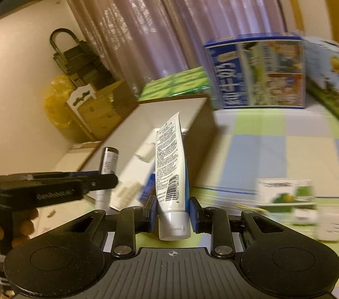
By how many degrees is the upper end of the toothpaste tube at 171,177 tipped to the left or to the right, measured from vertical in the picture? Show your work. Ends: upper 169,113; lower 174,240
Result: 2 degrees left.
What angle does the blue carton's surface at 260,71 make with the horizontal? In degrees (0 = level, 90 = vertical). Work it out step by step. Normal (right, down, forward): [-0.37, 0.72, -0.59]
Up: [-0.37, -0.70, -0.61]
Result: 90 degrees.
